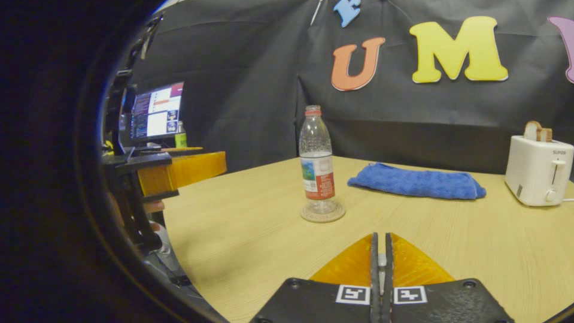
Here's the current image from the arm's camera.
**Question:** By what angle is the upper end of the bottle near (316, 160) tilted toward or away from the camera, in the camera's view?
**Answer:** Toward the camera by 4 deg

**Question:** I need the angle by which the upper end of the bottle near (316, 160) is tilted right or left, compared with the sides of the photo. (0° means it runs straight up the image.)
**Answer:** Left by 5 deg

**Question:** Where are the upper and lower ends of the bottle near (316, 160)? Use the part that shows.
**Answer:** (313, 105) and (323, 214)

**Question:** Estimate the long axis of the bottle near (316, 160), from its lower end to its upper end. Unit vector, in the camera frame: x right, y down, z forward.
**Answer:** [-0.08, -0.99, -0.06]

